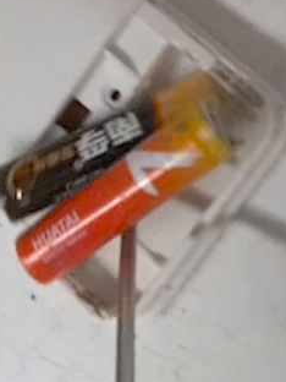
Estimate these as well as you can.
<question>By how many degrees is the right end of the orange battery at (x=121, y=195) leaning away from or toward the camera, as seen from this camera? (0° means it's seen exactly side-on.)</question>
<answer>16° toward the camera</answer>
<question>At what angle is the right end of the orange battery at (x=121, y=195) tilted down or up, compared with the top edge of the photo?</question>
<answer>38° up</answer>
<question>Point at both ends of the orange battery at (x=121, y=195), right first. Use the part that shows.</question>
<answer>(x=217, y=122) and (x=26, y=269)</answer>
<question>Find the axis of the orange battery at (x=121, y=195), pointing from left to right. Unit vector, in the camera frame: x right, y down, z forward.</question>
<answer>(0.79, -0.56, -0.24)</answer>
